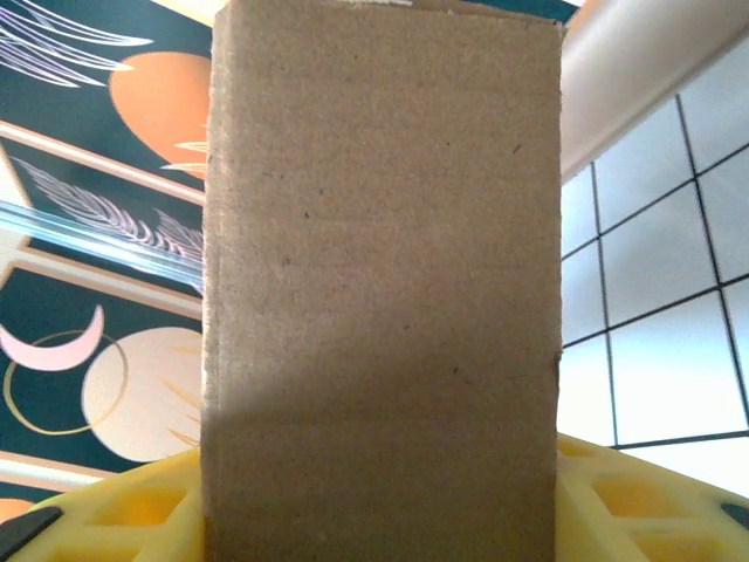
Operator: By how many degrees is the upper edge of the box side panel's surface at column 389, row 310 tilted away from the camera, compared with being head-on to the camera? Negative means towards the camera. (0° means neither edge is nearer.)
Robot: -3
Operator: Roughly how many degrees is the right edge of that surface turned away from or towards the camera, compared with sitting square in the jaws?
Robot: 5 degrees away from the camera
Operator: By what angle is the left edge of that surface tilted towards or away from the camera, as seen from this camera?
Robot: 6 degrees towards the camera
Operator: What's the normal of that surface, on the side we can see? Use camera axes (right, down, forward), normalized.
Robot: (0.07, 0.00, -1.00)
